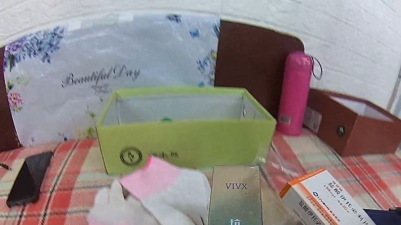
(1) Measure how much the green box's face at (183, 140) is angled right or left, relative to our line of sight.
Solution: Right by 7°.
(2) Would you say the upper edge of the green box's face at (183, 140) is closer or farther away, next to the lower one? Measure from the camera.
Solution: Closer.
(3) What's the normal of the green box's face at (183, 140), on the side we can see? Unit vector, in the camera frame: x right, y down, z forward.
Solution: x=0.15, y=0.42, z=-0.89
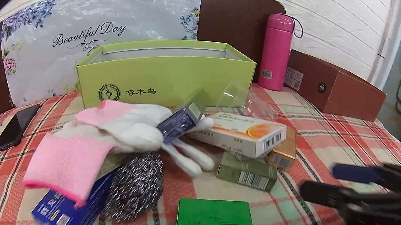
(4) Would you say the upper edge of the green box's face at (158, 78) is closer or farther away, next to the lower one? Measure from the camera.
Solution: Closer.
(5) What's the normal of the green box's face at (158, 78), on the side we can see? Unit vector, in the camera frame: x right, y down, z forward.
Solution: x=0.18, y=0.51, z=-0.84
